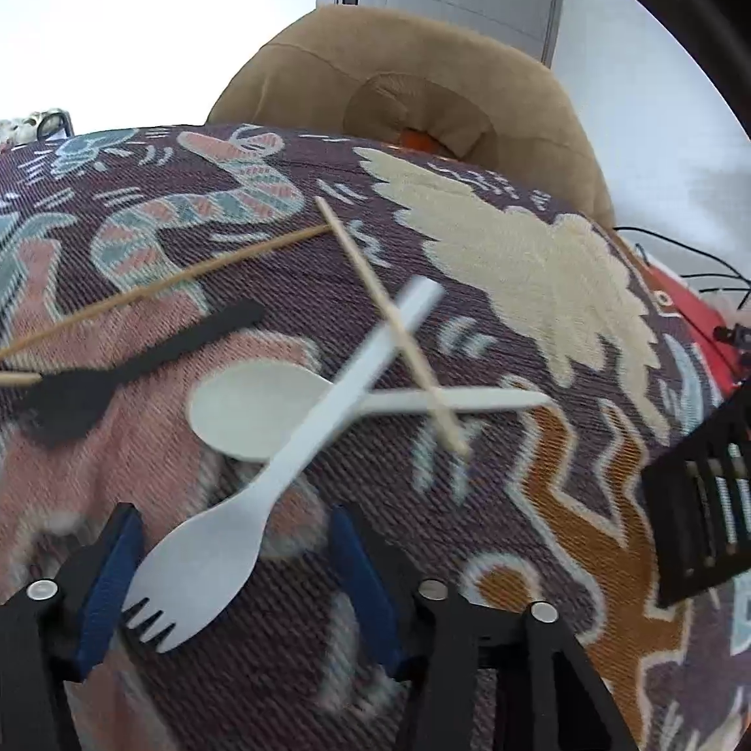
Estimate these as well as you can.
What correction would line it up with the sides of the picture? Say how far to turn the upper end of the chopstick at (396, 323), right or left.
turn it right by 29°
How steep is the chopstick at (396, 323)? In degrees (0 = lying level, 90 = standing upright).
2°
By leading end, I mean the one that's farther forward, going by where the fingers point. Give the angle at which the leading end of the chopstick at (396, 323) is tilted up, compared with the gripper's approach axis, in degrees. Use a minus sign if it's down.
41
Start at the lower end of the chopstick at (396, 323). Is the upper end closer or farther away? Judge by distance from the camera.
farther away
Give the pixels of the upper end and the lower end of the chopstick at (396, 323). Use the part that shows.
(315, 197) and (462, 458)
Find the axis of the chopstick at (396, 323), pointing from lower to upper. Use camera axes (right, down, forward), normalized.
x=-0.34, y=-0.77, z=0.54
